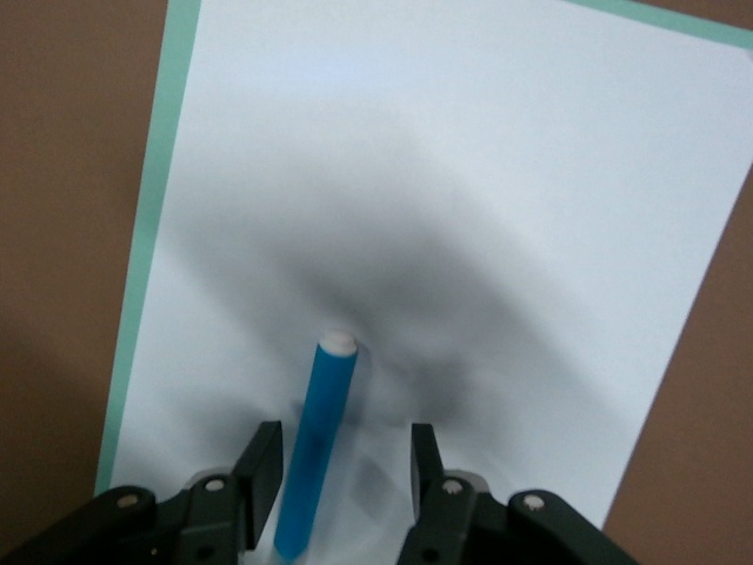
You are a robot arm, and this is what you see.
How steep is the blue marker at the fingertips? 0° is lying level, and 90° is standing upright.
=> 1°.
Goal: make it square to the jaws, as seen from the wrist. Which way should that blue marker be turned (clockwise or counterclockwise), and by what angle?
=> Turn it 15° counterclockwise.
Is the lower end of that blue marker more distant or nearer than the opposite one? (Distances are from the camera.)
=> More distant.
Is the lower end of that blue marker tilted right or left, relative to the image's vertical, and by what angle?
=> 14° left.
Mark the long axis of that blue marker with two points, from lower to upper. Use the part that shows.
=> (284, 560) and (342, 332)
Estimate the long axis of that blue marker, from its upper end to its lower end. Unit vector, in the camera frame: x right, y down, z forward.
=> x=-0.25, y=0.95, z=0.20
